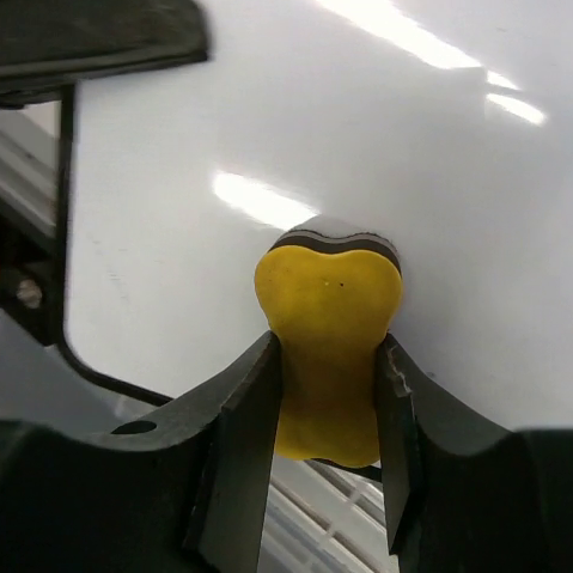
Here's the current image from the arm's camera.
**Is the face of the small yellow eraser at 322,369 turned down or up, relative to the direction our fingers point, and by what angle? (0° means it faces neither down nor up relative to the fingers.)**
24 degrees up

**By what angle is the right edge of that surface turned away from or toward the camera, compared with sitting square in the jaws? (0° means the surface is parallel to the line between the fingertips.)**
3 degrees toward the camera

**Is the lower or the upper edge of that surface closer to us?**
the upper edge

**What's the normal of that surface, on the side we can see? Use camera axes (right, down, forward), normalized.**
(-0.17, 0.44, -0.88)

